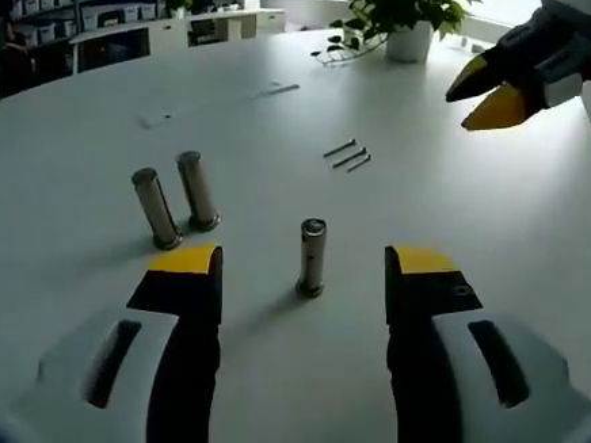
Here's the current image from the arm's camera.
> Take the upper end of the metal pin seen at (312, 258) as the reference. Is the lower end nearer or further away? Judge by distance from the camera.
further away
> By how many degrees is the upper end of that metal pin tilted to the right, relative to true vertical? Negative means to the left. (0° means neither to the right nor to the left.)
-1
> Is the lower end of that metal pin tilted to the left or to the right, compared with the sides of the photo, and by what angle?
to the left by 3 degrees
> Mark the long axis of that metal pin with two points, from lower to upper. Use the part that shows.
(310, 297) and (314, 218)
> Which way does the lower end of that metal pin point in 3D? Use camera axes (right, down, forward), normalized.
(0.01, 0.71, 0.70)
